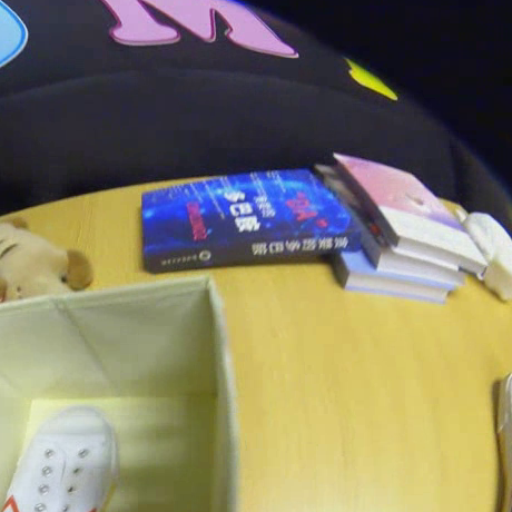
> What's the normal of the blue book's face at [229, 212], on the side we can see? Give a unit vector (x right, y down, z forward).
x=-0.11, y=-0.73, z=-0.67
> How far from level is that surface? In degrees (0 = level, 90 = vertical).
6°
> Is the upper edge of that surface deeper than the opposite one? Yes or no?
yes
